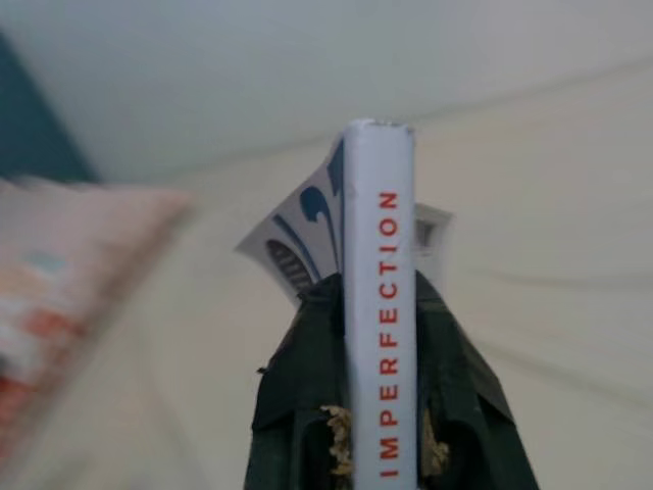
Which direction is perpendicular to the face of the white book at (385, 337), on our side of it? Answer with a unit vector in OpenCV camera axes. (0.15, -0.09, -0.98)
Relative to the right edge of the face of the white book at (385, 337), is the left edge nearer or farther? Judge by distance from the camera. nearer
